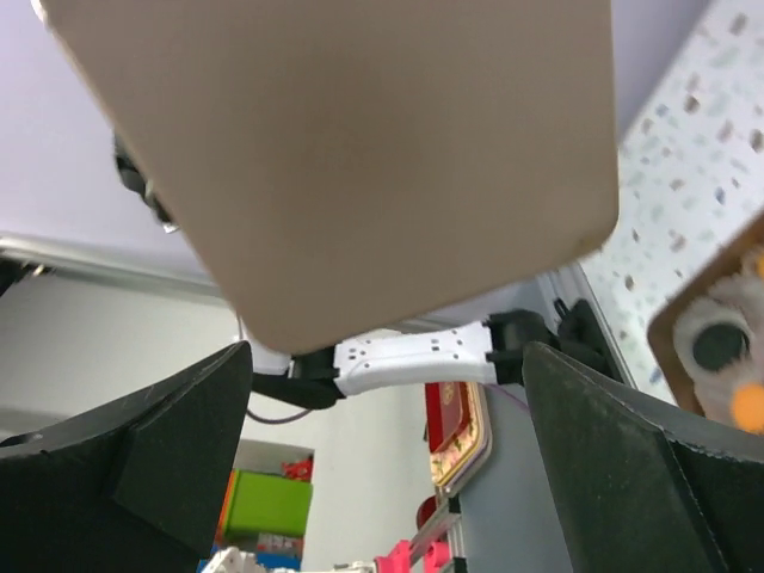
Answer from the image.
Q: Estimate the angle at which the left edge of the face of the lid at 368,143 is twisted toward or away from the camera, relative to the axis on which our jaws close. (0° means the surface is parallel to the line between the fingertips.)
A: toward the camera by 8 deg
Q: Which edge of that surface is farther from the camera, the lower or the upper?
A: the lower edge
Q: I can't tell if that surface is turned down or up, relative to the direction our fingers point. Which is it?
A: up
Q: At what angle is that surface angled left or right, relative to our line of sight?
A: right by 5 deg
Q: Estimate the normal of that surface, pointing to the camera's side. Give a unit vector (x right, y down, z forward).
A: [0.12, 0.54, -0.83]
